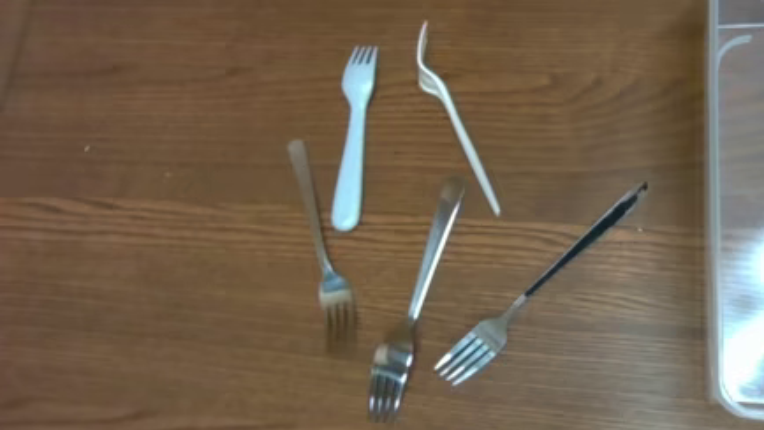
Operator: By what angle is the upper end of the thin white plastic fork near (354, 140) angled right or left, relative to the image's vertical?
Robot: Right by 5°.
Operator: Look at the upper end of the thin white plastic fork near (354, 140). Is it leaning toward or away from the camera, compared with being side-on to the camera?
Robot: Away.
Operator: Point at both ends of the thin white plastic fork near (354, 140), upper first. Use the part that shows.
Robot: (362, 43) and (346, 231)
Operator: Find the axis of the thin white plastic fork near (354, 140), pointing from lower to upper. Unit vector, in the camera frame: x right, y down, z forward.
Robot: (0.09, -0.93, 0.35)
